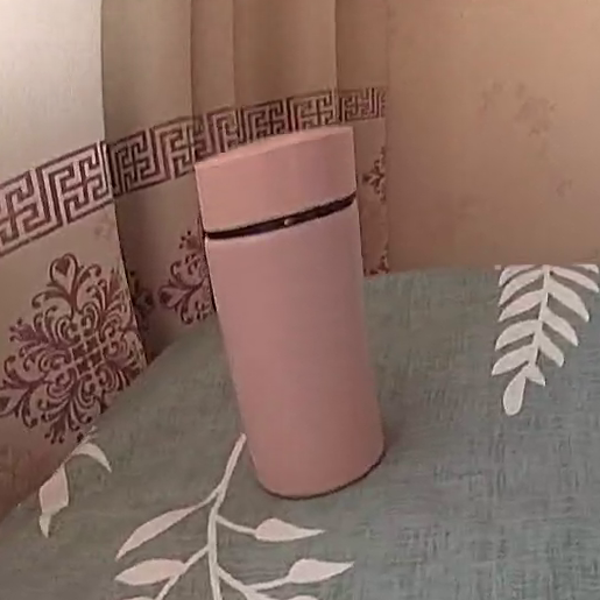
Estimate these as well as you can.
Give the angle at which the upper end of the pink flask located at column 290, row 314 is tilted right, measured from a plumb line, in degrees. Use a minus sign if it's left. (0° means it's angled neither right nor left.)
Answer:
-1
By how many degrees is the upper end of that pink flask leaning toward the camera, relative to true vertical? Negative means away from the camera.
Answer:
-1
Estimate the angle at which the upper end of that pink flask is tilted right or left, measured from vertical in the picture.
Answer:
10 degrees left
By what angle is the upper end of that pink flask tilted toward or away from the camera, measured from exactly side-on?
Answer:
19 degrees toward
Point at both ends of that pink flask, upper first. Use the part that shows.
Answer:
column 266, row 139 and column 329, row 491
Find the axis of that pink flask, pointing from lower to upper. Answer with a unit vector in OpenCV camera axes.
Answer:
[-0.21, -0.93, -0.29]
